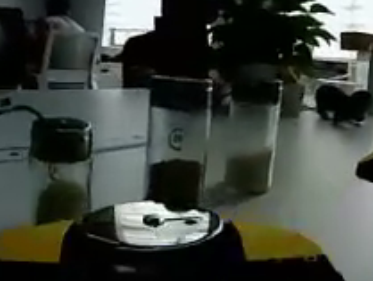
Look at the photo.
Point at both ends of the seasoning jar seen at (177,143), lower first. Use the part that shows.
(173,208) and (180,78)
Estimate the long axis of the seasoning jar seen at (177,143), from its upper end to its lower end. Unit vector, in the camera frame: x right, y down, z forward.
[-0.05, 0.98, 0.22]
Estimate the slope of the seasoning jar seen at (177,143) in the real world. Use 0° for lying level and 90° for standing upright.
88°
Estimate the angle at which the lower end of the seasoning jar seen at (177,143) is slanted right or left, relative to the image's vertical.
3° left
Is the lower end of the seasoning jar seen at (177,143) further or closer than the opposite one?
further
